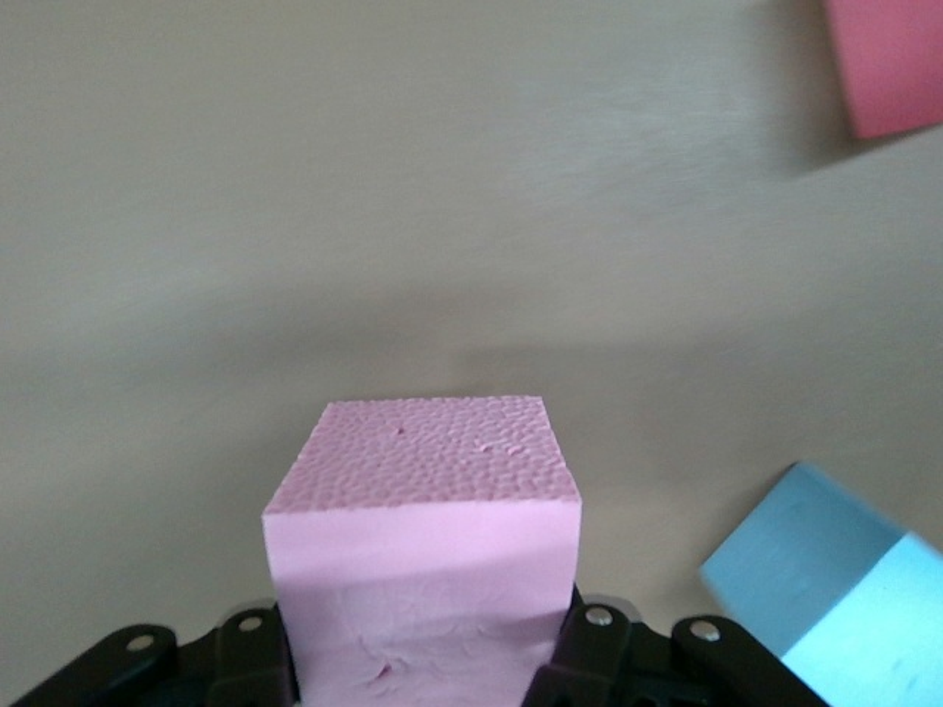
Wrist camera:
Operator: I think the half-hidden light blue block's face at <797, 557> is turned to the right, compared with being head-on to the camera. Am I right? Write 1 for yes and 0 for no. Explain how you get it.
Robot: Normal (right, down, forward): x=-0.79, y=-0.60, z=-0.13
Result: 0
